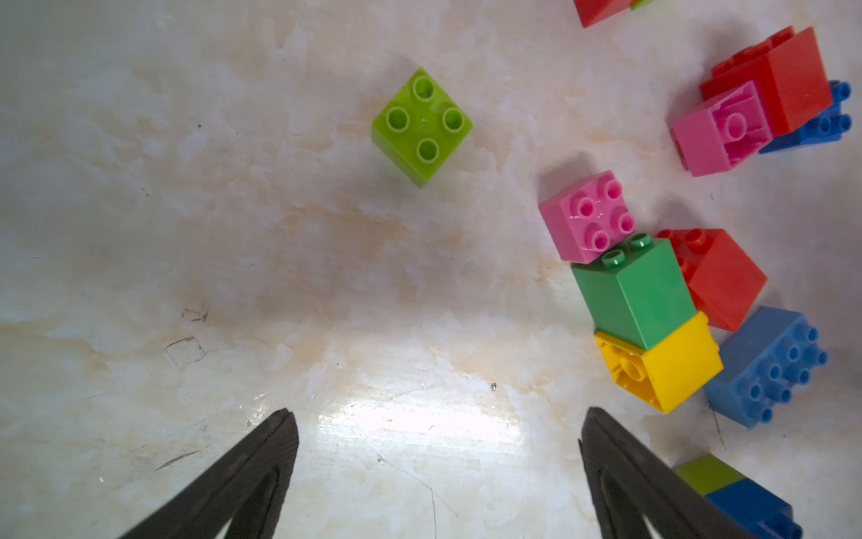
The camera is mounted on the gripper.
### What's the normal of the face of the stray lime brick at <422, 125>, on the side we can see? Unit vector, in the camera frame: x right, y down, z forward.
[0.19, 0.09, -0.98]

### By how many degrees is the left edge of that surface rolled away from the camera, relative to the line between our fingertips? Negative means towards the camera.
-12

